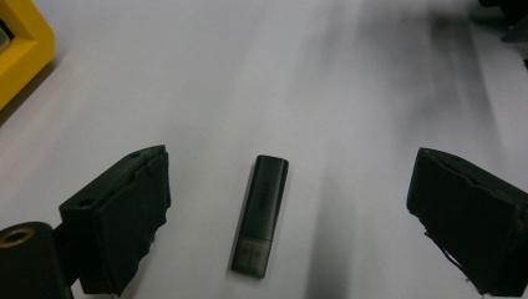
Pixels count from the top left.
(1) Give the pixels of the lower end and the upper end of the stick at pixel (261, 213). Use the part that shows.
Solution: (246, 274) and (274, 157)
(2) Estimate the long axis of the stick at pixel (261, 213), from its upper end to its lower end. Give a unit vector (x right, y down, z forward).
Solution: x=-0.22, y=0.84, z=-0.50
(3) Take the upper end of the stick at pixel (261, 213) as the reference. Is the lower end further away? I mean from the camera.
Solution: No.
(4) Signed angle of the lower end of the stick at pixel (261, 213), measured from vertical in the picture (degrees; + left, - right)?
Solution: 13
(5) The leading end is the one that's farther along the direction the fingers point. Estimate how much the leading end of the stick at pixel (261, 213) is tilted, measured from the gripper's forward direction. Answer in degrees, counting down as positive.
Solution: -42
